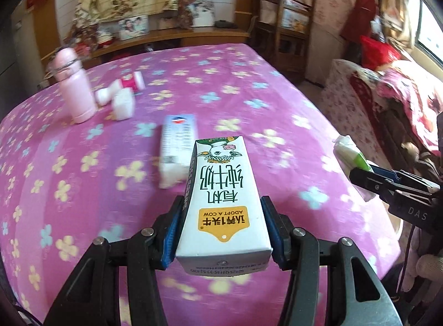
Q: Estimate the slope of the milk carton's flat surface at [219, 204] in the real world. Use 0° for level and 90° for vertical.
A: 18 degrees
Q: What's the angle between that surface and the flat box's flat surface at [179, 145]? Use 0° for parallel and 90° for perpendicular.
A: 18 degrees
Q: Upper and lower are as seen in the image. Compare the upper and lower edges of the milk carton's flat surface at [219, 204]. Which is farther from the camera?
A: The upper edge
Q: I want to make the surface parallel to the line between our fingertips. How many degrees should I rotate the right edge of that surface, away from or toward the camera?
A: Turn it 5 degrees away from the camera
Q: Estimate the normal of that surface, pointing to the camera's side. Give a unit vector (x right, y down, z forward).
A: x=-0.08, y=-0.80, z=-0.59
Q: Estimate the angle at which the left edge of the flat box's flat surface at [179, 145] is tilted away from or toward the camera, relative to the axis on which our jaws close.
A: 3 degrees toward the camera
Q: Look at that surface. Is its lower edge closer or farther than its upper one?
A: Closer
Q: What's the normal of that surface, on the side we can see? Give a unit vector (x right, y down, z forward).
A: x=0.08, y=-0.61, z=-0.79
